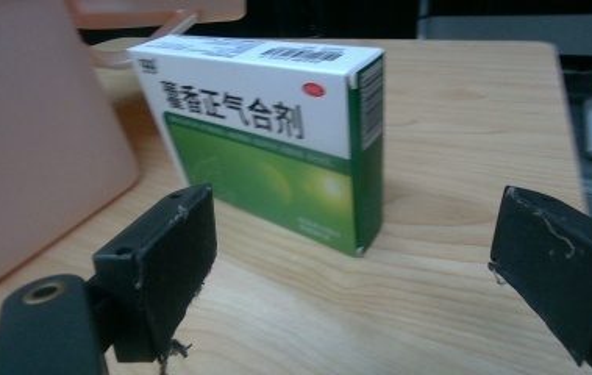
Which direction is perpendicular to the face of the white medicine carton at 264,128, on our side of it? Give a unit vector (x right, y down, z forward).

(-0.58, 0.54, -0.61)

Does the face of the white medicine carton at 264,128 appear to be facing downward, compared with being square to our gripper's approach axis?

yes

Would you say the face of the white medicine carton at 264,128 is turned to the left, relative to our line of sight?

yes

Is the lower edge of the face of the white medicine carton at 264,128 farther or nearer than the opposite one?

farther

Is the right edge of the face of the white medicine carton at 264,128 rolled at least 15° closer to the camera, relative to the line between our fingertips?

yes

